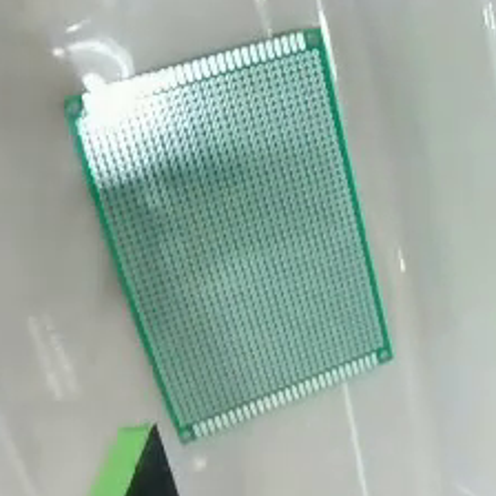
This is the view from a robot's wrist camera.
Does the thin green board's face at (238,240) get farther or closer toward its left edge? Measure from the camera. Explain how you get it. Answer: Normal (right, down, forward): [0.26, 0.29, -0.92]
Result: Closer.
